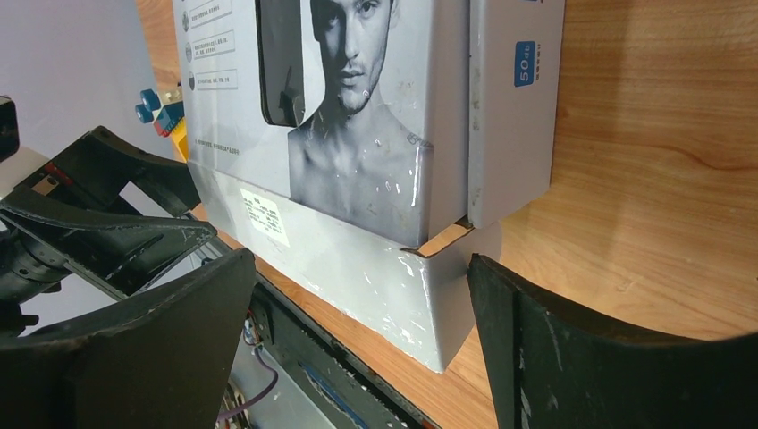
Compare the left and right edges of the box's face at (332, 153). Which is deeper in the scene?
left
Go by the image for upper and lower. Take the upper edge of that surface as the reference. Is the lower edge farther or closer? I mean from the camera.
farther
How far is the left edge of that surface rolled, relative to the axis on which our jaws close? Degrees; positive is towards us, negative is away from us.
-47
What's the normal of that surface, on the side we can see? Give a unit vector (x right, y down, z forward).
(-0.73, 0.21, -0.64)
